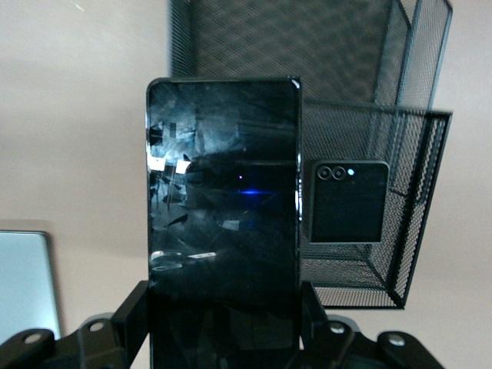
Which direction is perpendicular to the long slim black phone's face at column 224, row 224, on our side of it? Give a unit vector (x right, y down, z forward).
(-0.05, 0.02, -1.00)
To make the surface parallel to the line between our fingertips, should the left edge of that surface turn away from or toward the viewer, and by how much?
Turn it toward the viewer by 3 degrees.
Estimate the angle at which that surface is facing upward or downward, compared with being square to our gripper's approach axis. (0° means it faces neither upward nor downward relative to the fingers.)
Up by 5 degrees.
